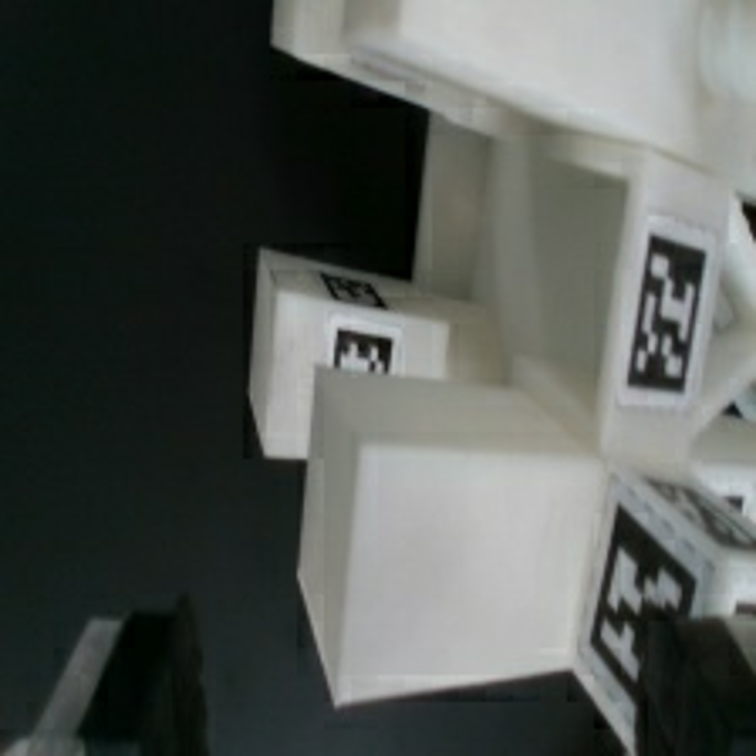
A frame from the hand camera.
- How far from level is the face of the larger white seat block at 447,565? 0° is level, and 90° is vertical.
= 18 deg
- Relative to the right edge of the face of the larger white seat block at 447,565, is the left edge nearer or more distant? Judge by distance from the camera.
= nearer
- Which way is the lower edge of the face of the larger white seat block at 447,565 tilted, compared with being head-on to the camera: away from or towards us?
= away
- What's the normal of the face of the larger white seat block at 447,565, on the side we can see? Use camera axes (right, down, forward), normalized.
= (0.37, 0.22, -0.90)
